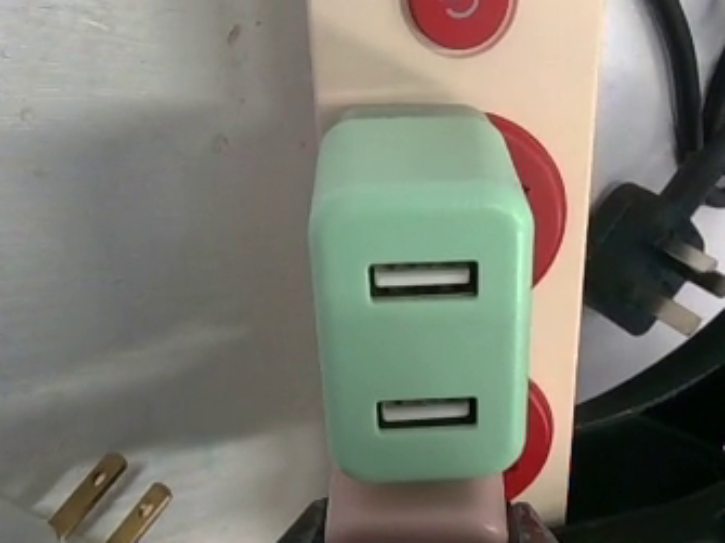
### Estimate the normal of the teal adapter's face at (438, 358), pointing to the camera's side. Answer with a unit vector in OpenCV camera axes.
[-0.03, 0.39, -0.92]

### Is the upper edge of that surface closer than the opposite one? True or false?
True

